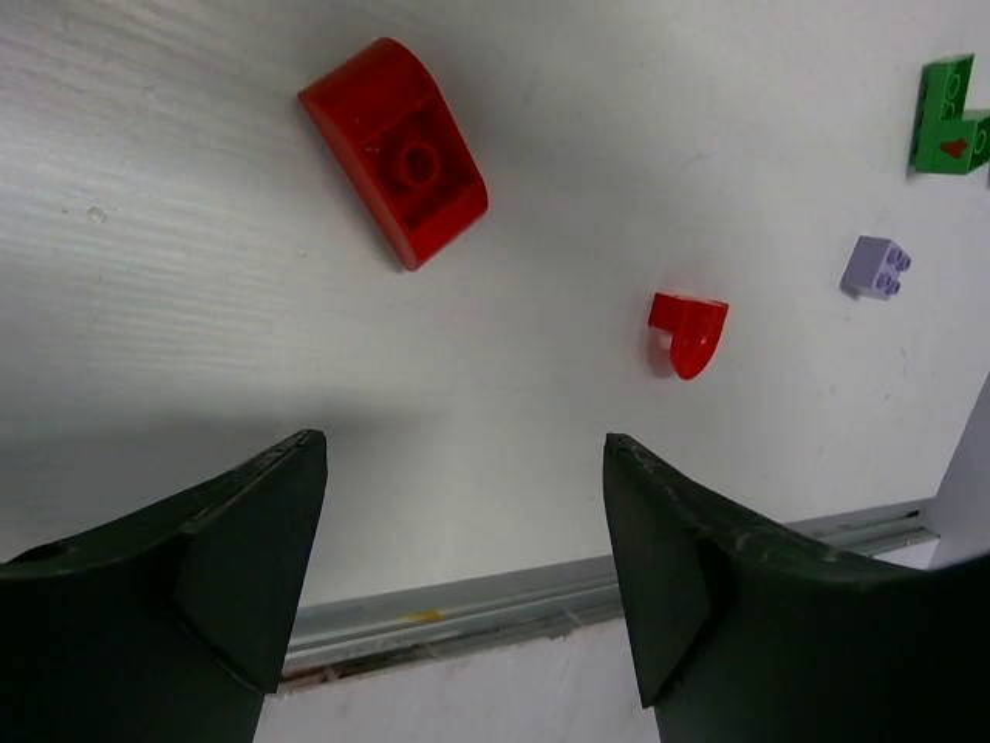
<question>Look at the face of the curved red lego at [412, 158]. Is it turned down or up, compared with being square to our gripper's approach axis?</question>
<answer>Up</answer>
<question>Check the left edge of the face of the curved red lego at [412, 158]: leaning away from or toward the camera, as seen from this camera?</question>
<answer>Toward</answer>
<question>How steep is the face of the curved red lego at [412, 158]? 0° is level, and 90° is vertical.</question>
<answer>2 deg</answer>
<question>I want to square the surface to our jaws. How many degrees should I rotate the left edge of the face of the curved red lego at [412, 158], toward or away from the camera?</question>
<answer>Turn it away from the camera by 34 deg</answer>
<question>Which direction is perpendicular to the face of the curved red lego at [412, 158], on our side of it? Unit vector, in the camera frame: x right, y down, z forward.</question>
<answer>(0.57, 0.27, -0.78)</answer>
